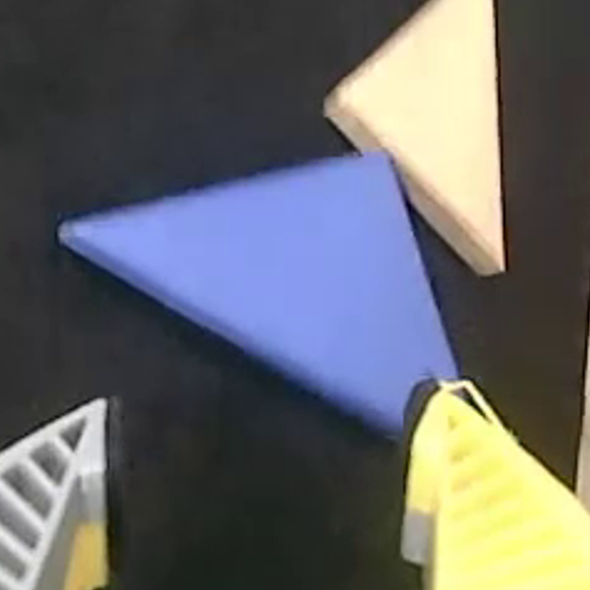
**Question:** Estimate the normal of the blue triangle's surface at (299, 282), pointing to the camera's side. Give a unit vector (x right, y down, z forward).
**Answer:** x=0.28, y=-0.14, z=-0.95

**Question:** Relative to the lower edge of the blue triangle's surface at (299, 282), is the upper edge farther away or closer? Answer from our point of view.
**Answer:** farther away

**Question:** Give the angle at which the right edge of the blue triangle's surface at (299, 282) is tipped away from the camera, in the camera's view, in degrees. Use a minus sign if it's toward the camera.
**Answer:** 17

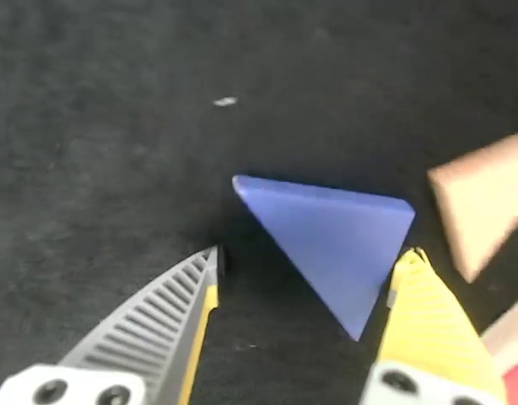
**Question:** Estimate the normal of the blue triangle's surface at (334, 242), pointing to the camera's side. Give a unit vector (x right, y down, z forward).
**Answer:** x=0.05, y=0.48, z=-0.88

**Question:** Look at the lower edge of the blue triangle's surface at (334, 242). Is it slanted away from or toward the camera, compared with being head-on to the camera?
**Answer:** away

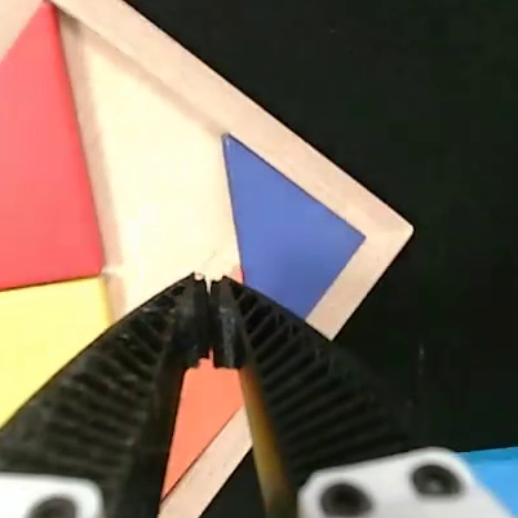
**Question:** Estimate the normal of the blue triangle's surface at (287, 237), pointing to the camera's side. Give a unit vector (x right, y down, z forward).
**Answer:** x=0.09, y=0.19, z=-0.98

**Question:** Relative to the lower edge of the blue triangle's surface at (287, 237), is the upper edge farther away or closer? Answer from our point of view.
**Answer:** closer

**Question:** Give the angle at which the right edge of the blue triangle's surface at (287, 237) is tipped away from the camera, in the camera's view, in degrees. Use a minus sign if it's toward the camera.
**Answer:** 8

